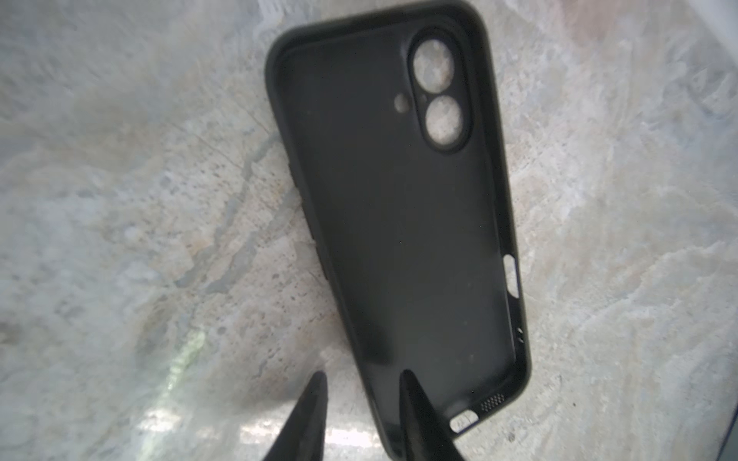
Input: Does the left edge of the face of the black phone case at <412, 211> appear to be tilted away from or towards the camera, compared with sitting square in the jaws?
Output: towards the camera
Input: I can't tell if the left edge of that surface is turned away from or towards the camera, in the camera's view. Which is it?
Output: towards the camera
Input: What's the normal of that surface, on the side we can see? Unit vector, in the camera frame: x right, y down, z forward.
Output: [0.32, 0.11, -0.94]
